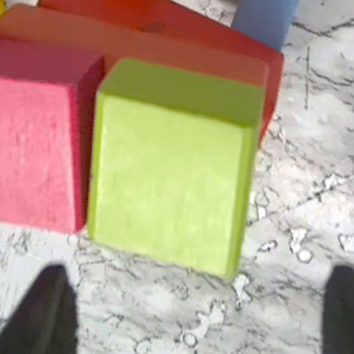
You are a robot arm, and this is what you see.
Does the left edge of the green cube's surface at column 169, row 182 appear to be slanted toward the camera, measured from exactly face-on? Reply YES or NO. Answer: NO
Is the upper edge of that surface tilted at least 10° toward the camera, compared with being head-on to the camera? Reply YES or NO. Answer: YES
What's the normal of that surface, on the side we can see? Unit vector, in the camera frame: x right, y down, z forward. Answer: x=-0.22, y=0.53, z=-0.82
